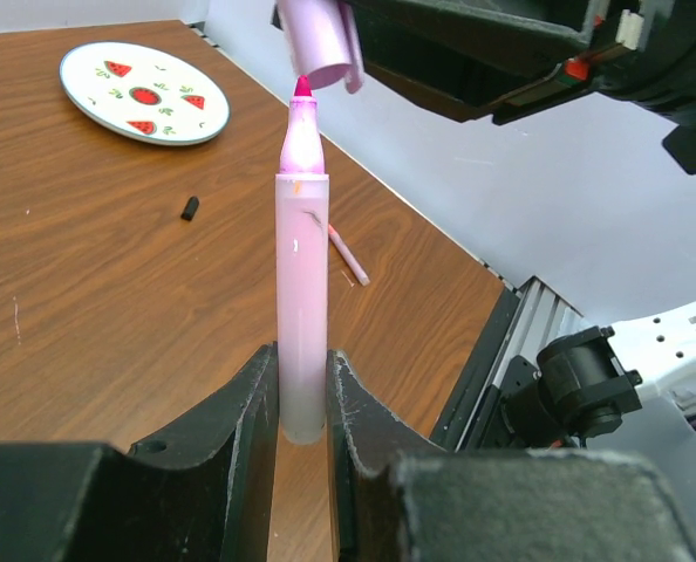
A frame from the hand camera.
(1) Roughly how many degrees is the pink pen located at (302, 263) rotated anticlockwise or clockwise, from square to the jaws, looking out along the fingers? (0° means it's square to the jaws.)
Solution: 1° clockwise
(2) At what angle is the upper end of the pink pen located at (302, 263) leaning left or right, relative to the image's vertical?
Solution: 0°
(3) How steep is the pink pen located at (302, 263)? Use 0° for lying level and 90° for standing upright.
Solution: 46°
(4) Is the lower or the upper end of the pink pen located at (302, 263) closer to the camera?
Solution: upper
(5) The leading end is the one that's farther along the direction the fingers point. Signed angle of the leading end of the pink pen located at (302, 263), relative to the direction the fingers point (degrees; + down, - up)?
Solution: -53
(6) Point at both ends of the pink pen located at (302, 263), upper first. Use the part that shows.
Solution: (303, 76) and (301, 444)
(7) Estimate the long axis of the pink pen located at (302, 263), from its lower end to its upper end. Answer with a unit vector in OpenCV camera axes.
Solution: [0.02, -0.98, -0.18]
